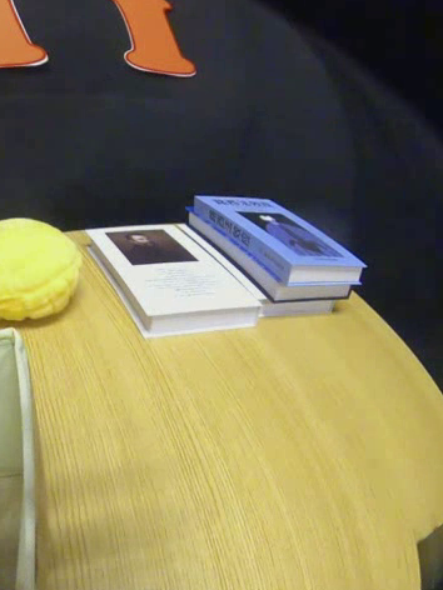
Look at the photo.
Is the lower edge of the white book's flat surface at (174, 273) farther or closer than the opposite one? Closer
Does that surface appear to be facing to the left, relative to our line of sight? No
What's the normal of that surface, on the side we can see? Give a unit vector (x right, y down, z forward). x=0.20, y=-0.84, z=-0.50
